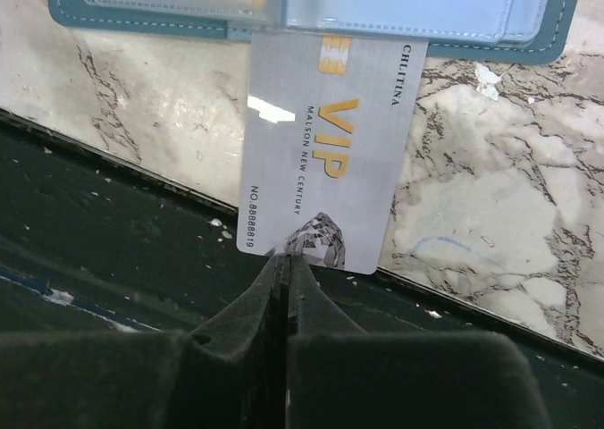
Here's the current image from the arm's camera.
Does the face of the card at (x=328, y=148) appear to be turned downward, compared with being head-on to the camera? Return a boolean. True
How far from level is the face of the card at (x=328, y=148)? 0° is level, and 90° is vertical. 0°.
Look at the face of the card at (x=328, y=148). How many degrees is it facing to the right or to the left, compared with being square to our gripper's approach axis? Left by 6°.
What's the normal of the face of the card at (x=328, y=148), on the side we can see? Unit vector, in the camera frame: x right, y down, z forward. x=-0.11, y=0.35, z=-0.93
